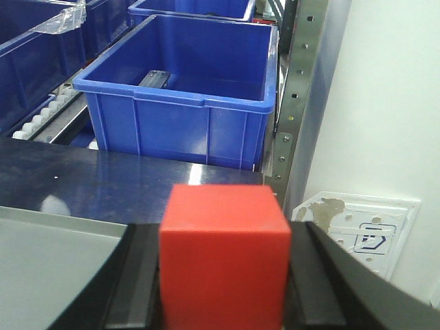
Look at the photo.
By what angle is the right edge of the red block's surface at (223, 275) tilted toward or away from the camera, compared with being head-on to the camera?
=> 7° away
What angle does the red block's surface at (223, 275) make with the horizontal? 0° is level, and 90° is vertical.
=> 84°
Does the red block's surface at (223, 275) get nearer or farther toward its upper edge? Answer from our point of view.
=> nearer
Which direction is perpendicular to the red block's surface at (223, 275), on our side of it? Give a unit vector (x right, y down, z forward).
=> (0.08, 0.43, -0.90)
